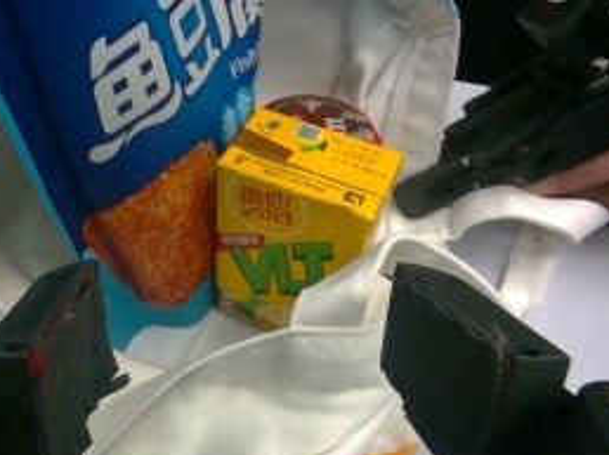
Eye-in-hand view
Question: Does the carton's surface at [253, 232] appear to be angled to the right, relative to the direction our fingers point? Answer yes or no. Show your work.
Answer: Normal (right, down, forward): [-0.35, 0.65, -0.67]
Fingers: [-0.19, -0.20, 0.96]
Result: No

